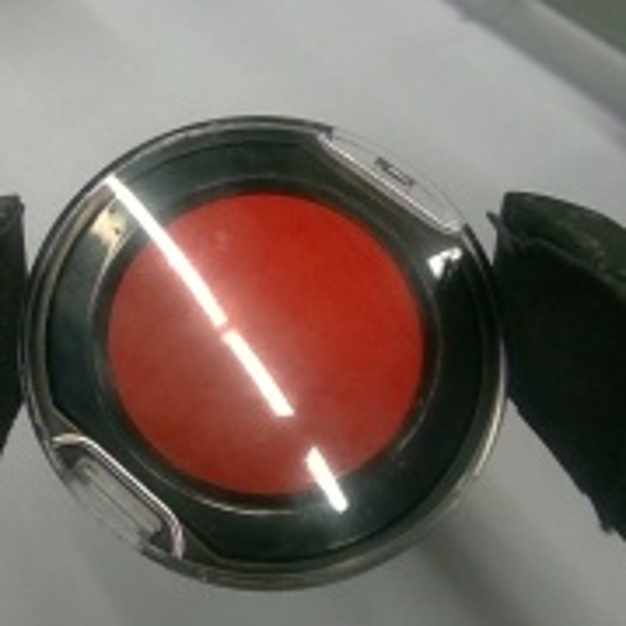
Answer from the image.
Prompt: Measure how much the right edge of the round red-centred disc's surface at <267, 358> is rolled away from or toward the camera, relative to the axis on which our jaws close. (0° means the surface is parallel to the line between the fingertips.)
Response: toward by 2 deg

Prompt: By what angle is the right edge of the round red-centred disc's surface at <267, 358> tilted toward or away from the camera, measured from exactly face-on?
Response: away by 3 deg

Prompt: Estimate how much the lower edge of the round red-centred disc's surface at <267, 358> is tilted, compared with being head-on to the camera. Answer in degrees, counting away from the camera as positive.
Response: -13

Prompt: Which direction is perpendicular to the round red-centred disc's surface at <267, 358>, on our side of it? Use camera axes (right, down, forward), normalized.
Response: x=0.10, y=-0.29, z=-0.95

